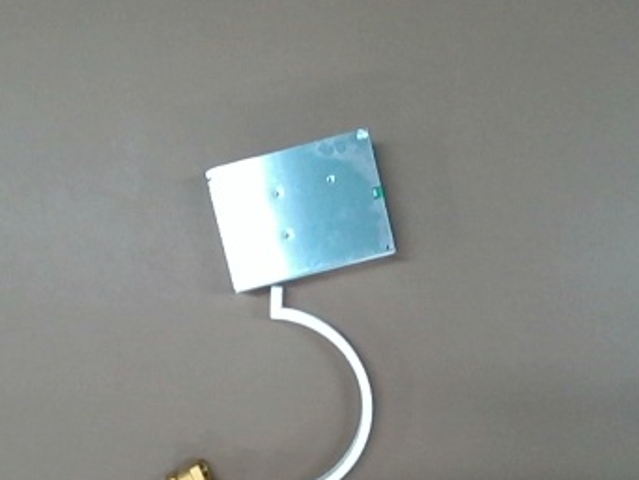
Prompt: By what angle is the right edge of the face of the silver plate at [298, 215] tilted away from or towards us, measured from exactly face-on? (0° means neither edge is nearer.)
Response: 1 degree towards

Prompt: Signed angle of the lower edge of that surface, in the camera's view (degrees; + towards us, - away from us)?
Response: 4

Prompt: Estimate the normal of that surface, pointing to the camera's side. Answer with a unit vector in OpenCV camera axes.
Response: (0.01, -0.04, -1.00)

